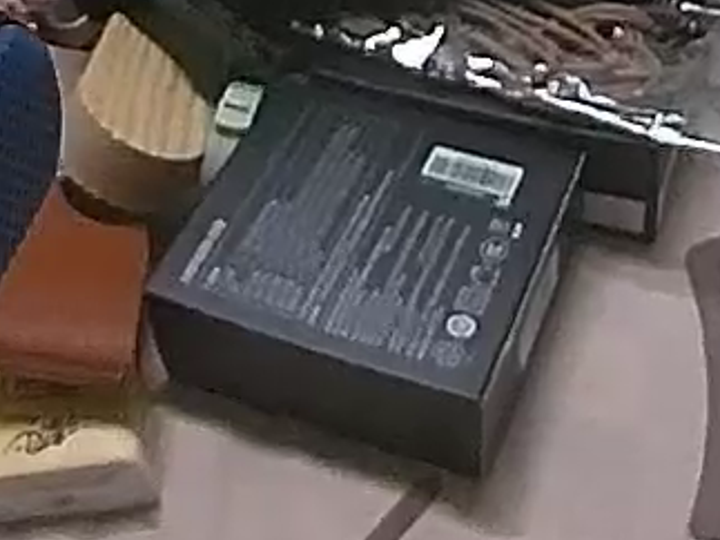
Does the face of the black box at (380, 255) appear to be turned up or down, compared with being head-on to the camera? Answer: Up.
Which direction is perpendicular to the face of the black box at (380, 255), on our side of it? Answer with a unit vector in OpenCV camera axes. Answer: x=-0.05, y=-0.61, z=-0.79
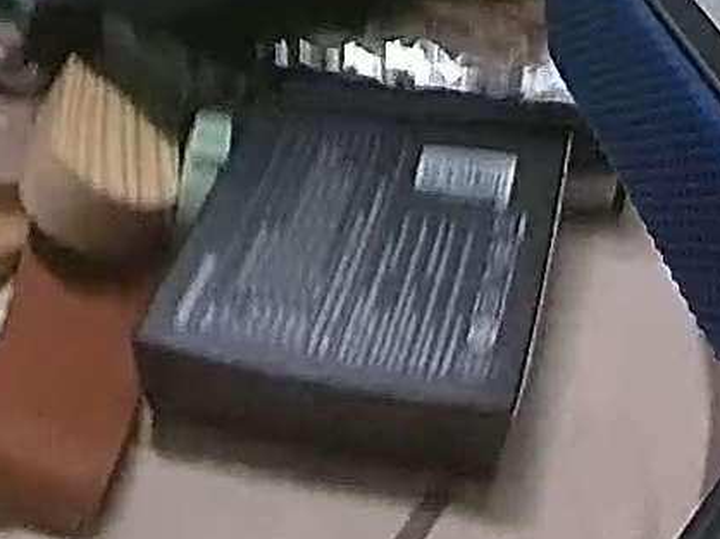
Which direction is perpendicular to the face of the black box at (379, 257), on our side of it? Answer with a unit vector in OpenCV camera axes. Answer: x=-0.01, y=-0.59, z=-0.81
